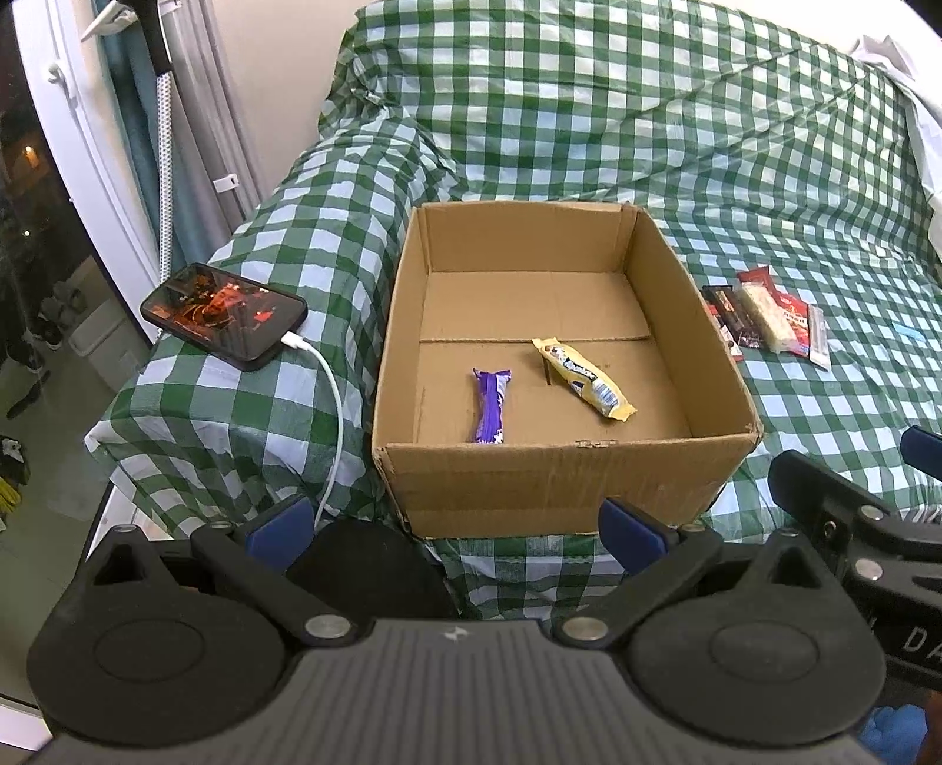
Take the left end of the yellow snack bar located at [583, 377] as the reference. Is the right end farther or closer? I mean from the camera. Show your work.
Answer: Ends: right [628, 420]; left [537, 335]
Axis, left to right (right, down, forward): (0.60, 0.65, -0.47)
Result: Closer.
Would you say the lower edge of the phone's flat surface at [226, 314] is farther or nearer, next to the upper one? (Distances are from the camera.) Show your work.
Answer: Normal (right, down, forward): (0.11, -0.64, -0.76)
Result: Nearer.
